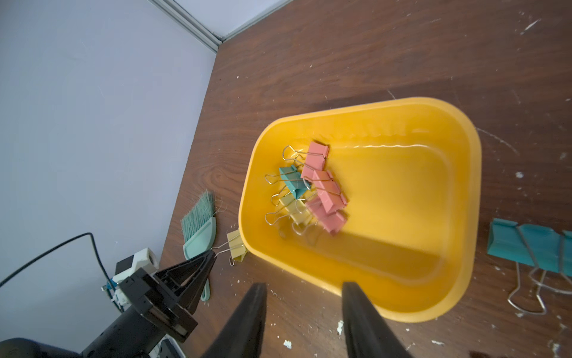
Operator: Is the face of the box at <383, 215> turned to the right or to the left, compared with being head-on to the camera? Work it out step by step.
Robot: Normal (right, down, forward): (-0.62, -0.27, -0.74)
Result: To the left
